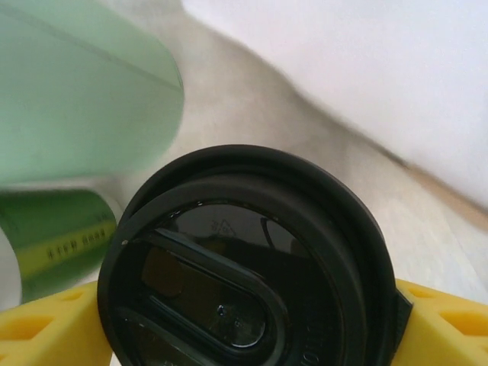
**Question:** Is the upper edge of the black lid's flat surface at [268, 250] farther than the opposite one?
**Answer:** No.

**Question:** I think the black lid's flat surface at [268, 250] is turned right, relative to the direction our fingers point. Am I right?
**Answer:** No.

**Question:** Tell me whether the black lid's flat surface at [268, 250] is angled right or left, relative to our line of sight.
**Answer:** Left.

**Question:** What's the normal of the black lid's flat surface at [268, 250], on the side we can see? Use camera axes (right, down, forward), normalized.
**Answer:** (-0.31, 0.10, -0.94)

